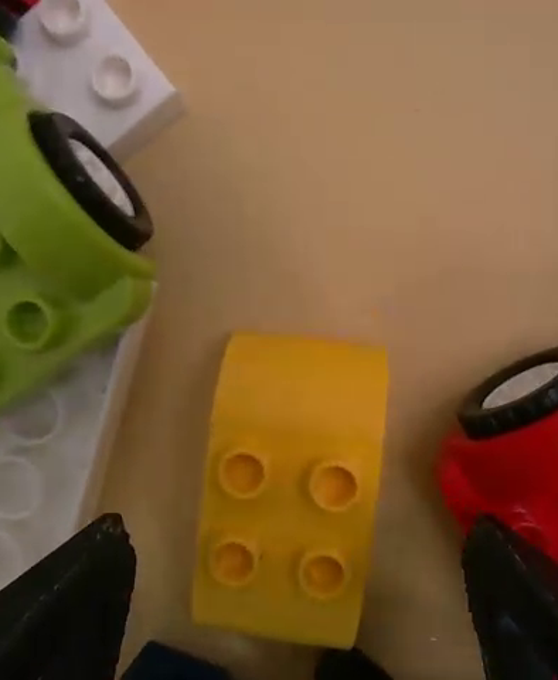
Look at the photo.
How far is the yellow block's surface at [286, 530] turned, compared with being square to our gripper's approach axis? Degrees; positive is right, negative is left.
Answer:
-6
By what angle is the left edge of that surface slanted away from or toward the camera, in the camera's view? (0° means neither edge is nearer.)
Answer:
7° away from the camera
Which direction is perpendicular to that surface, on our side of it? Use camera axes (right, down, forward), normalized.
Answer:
x=-0.12, y=0.03, z=-0.99
